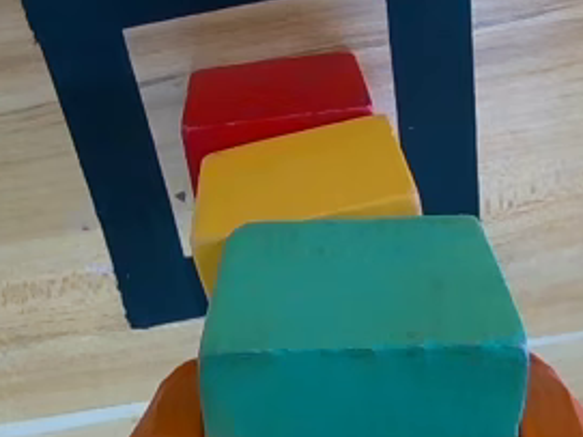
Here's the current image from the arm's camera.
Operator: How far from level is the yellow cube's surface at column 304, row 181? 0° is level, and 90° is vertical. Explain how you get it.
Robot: Normal (right, down, forward): x=-0.19, y=-0.83, z=-0.52
Up: x=0.04, y=0.44, z=-0.89
Result: 85 deg.
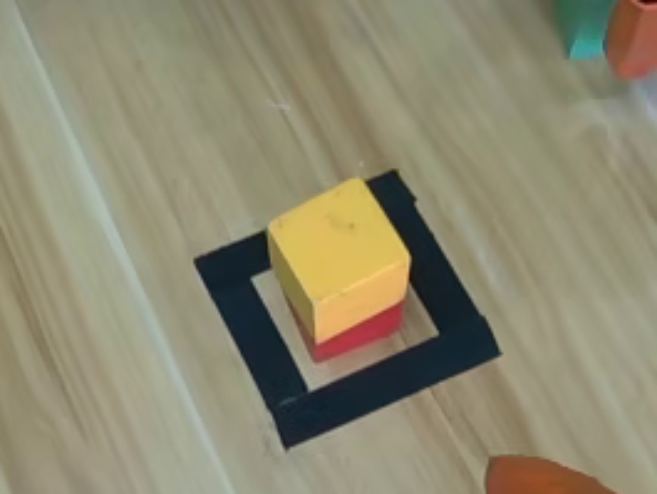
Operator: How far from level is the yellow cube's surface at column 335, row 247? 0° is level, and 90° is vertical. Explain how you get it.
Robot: Normal (right, down, forward): x=-0.01, y=-0.44, z=-0.90
Up: x=-0.01, y=-0.45, z=-0.89
Result: 1 deg.
